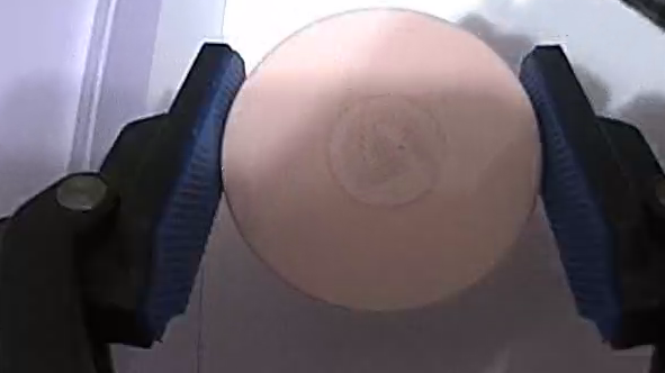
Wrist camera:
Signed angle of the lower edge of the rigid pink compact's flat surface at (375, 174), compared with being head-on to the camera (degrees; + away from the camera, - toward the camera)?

-6

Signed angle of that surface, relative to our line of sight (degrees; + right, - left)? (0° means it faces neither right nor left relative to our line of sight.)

-8

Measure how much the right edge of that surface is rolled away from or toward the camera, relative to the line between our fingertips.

7° toward the camera

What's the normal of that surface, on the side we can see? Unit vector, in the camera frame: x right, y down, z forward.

x=-0.20, y=-0.10, z=-0.98

